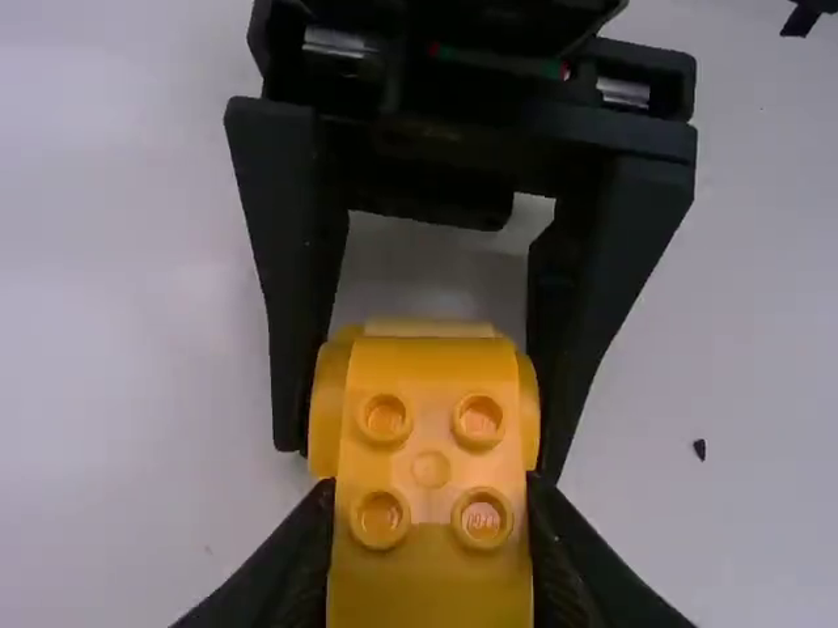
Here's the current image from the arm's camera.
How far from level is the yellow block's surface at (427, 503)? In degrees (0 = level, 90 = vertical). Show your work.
Normal (right, down, forward): [-0.03, -0.43, -0.90]
Up: [0.09, -0.47, -0.88]
Result: 7 degrees
